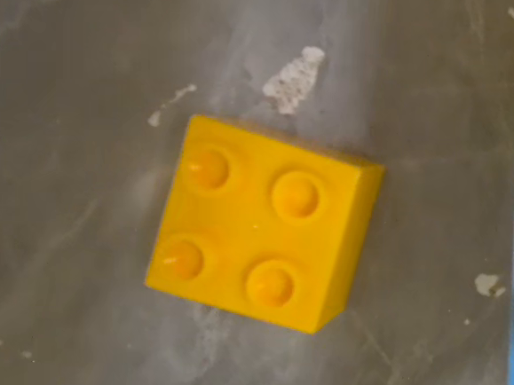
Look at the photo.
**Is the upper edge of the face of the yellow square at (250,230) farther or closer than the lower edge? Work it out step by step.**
Normal (right, down, forward): [-0.39, 0.09, -0.92]
Result: Closer.

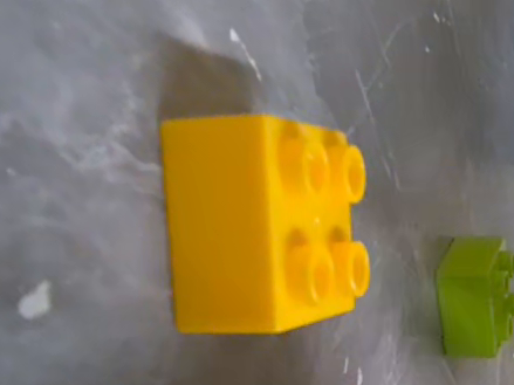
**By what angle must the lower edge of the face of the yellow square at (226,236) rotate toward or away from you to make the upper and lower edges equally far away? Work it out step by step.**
Normal (right, down, forward): [-0.51, 0.00, -0.86]
Result: Turn it toward me by 3 degrees.

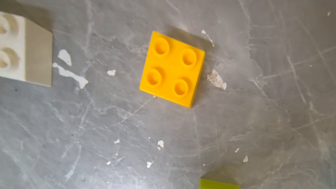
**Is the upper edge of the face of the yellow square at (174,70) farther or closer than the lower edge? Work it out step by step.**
Normal (right, down, forward): [-0.17, -0.12, -0.98]
Result: Farther.

